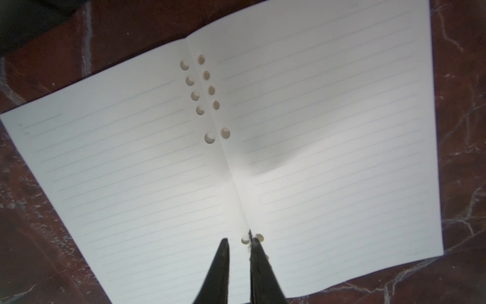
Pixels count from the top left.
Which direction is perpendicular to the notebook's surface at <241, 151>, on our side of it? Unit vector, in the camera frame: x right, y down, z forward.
x=0.00, y=0.26, z=-0.97

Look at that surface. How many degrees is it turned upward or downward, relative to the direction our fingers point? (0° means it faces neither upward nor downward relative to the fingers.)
12° up

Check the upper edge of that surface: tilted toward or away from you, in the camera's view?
Toward

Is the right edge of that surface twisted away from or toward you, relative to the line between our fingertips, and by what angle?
1° toward

